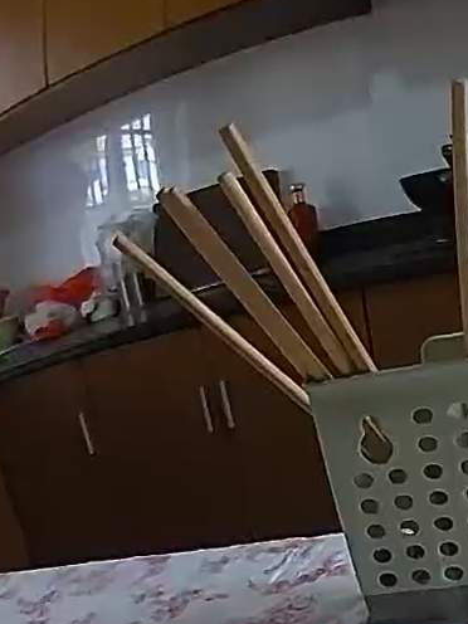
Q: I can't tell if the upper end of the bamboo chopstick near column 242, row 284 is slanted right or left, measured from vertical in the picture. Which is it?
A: Left.
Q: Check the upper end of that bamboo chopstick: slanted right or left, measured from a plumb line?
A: Left.
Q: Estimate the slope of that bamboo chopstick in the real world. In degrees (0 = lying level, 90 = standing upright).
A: 60 deg.
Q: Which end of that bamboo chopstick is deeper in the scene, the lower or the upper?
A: Lower.
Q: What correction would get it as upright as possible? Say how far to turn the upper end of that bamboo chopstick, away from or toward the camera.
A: Turn it 14 deg away from the camera.
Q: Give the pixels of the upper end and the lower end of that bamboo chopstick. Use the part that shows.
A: column 164, row 188 and column 322, row 381
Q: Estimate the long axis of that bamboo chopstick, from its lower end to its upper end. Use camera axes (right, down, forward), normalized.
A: (-0.64, -0.73, -0.26)
